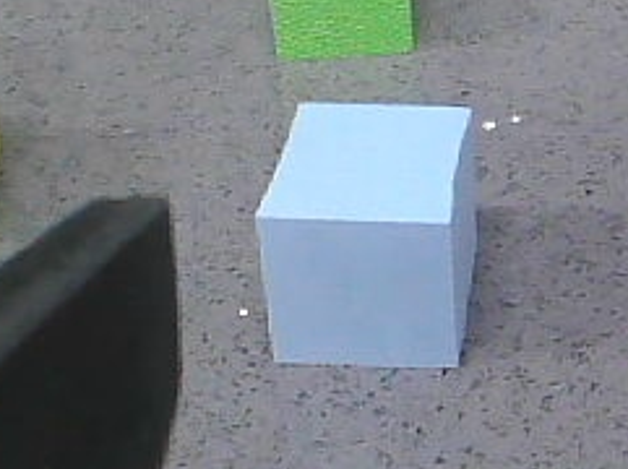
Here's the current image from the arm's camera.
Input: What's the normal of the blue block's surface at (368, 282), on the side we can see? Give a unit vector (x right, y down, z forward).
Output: [-0.19, 0.66, -0.73]
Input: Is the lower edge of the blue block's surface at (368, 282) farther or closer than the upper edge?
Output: Farther.
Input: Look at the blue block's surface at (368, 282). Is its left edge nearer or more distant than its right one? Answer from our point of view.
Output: More distant.
